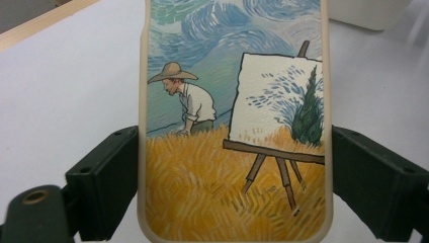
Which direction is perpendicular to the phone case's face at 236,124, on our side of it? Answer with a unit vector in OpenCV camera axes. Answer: x=-0.01, y=-0.06, z=-1.00
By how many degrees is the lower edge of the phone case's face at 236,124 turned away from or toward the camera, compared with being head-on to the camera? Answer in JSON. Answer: {"direction": "toward", "degrees": 3}
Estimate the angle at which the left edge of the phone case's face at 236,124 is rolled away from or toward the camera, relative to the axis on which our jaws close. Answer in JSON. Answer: {"direction": "away", "degrees": 1}
